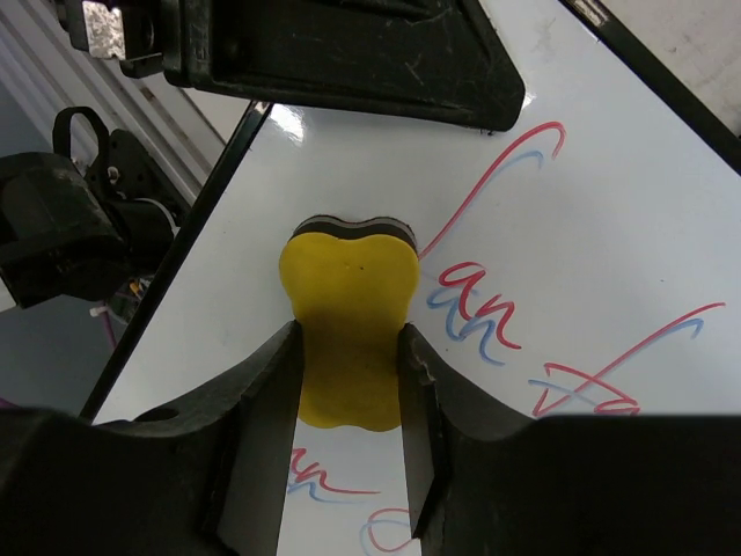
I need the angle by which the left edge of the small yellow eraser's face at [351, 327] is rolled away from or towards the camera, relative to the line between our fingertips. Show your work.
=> Normal (right, down, forward): [-0.05, 0.42, -0.90]
Line between the fingertips: [1.00, 0.01, 0.00]
Result: 3 deg away
